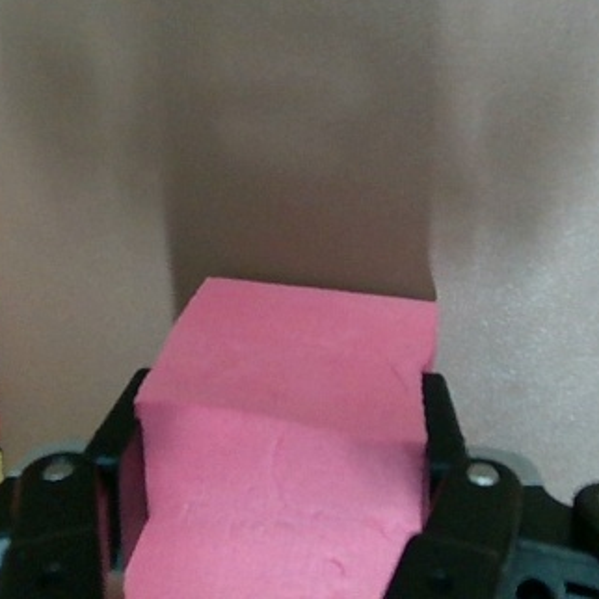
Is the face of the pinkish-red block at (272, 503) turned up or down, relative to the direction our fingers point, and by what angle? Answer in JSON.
{"direction": "down", "degrees": 6}
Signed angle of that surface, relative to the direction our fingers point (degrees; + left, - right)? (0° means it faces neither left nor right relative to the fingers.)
9
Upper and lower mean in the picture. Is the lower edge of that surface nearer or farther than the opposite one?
farther
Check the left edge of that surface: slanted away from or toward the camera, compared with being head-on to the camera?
away
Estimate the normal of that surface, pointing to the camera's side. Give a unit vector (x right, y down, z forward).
[-0.20, 0.38, -0.90]
